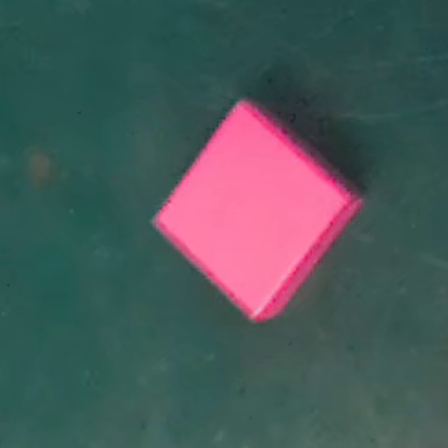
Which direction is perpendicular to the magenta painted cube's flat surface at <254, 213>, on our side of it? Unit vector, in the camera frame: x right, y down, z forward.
x=-0.32, y=-0.02, z=-0.95
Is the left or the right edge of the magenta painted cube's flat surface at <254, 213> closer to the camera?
Right
